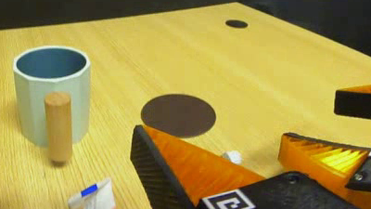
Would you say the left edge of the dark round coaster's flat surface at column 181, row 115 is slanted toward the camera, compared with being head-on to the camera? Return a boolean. true
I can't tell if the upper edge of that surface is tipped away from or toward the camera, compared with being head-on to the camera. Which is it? away from the camera
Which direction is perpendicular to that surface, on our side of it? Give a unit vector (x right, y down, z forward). x=0.18, y=-0.74, z=-0.65
